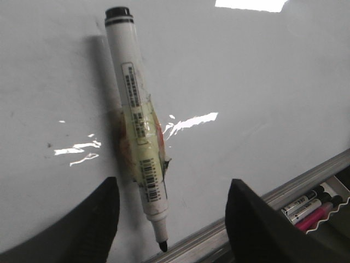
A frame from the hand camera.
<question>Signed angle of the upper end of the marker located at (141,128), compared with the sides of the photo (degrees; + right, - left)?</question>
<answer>-11</answer>
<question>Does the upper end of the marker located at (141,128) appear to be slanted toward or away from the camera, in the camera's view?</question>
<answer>Toward the camera</answer>
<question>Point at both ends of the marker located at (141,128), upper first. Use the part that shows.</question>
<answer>(117,7) and (165,251)</answer>
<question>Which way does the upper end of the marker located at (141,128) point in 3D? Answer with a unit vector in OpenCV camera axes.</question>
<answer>[-0.17, -0.97, -0.19]</answer>
